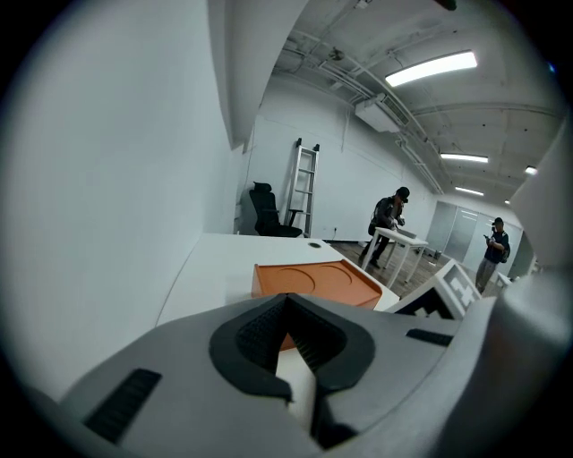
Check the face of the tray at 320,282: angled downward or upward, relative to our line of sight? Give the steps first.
Normal (right, down, forward): x=0.18, y=-0.94, z=-0.29
Result: Up.
